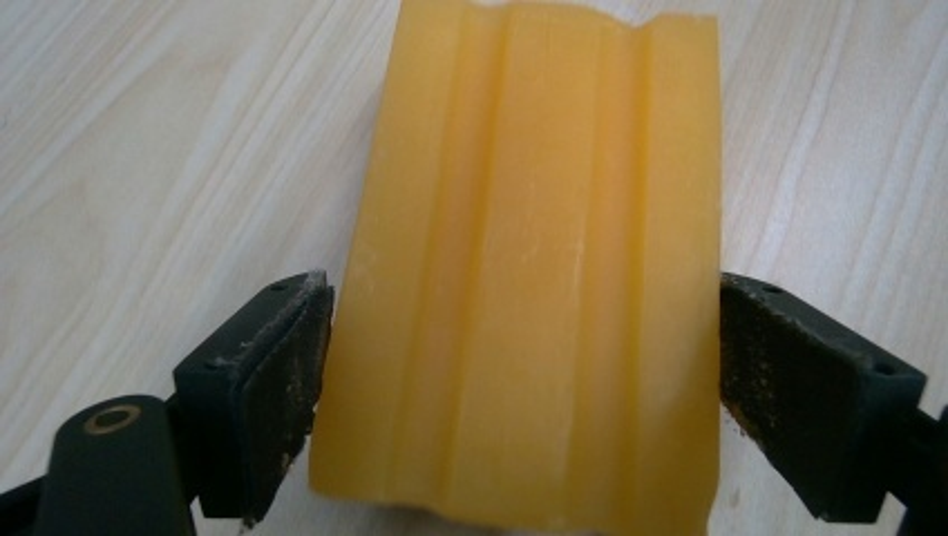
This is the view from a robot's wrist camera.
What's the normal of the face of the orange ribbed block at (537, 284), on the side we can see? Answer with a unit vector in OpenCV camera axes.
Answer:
[-0.04, -0.24, -0.97]
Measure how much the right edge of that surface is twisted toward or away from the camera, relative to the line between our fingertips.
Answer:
Toward the camera by 2 deg
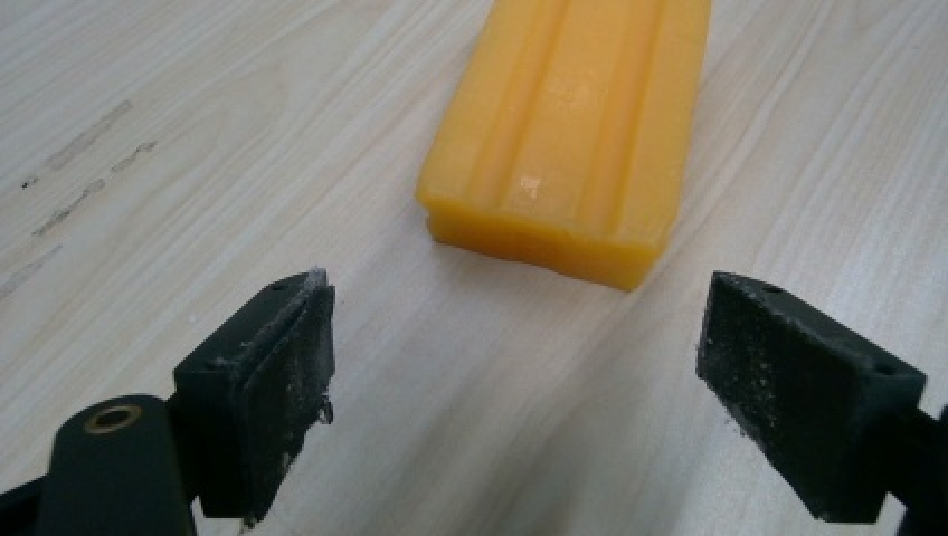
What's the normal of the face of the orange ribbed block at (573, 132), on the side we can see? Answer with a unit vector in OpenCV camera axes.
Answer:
[-0.06, -0.41, -0.91]
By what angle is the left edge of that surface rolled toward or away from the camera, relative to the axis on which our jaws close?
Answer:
Away from the camera by 3 deg
